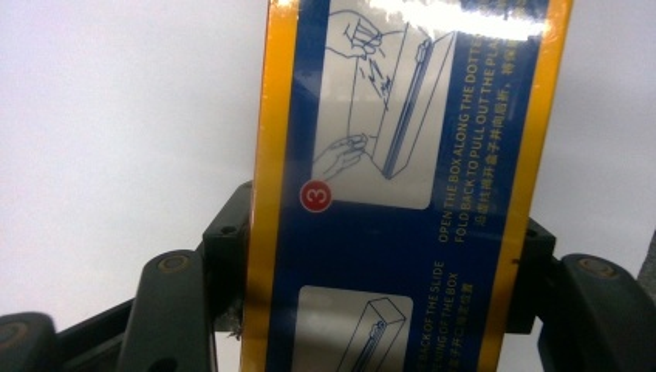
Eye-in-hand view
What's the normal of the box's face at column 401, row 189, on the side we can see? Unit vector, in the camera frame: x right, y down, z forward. x=-0.06, y=0.16, z=-0.98
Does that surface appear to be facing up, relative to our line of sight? No.
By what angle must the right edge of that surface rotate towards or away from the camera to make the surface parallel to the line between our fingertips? Turn it away from the camera by 4 degrees.
